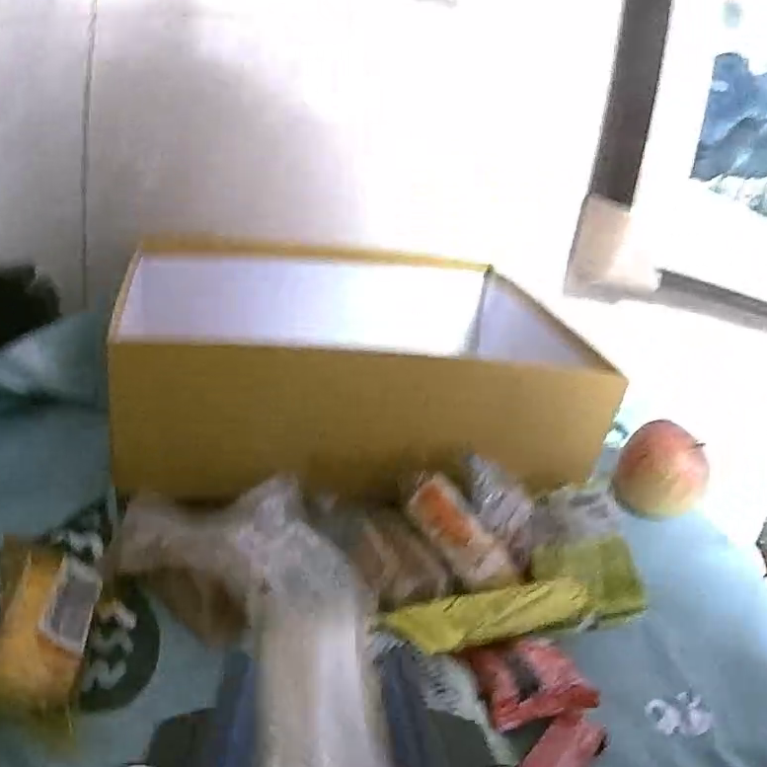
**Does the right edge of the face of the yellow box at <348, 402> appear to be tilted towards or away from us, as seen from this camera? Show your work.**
Normal (right, down, forward): [0.25, 0.46, -0.85]
Result: Away

